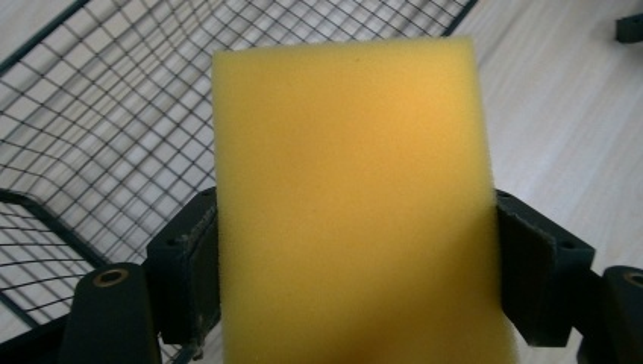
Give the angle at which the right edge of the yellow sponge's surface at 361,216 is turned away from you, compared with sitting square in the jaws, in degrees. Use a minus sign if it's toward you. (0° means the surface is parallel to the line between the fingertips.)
2

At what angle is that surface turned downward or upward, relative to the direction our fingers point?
up by 20 degrees

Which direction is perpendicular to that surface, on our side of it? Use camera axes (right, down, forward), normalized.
[0.04, -0.05, -1.00]

